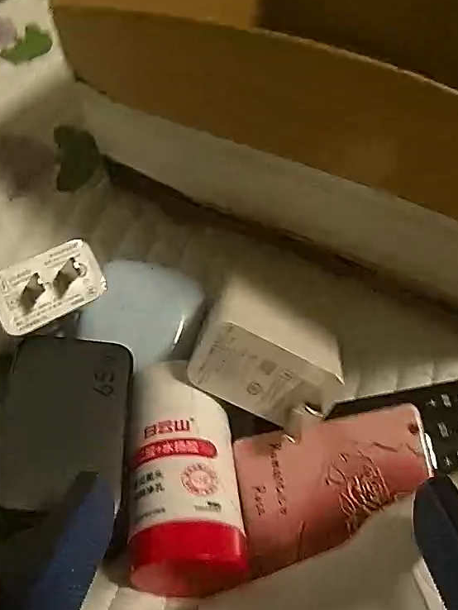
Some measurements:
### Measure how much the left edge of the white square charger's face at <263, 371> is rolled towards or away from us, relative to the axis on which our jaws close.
Away by 3 degrees.

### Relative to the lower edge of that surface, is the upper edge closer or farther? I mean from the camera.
Closer.

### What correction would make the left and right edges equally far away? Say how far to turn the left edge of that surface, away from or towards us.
Turn it towards us by 4 degrees.

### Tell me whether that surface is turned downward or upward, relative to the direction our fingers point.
Down.

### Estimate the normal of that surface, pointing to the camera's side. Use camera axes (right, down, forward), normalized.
(-0.12, 0.34, -0.93)

